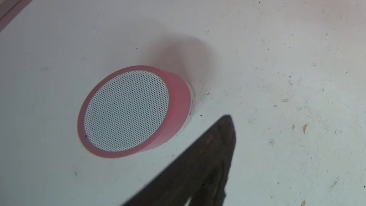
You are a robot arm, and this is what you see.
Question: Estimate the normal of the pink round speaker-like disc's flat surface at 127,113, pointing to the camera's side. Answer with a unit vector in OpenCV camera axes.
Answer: (-0.27, -0.05, -0.96)

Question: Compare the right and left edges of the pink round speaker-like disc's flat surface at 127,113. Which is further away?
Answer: left

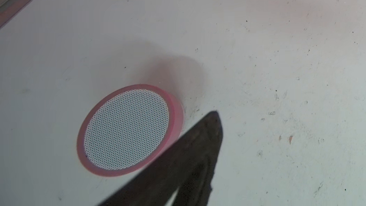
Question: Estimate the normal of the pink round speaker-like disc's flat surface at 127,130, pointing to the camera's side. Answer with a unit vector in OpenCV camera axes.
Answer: (-0.14, -0.09, -0.99)

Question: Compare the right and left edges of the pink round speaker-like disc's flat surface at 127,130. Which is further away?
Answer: left

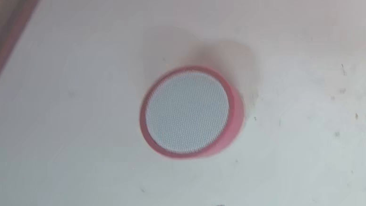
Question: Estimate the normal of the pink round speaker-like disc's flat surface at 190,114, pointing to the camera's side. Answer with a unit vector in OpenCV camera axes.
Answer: (-0.28, -0.14, -0.95)

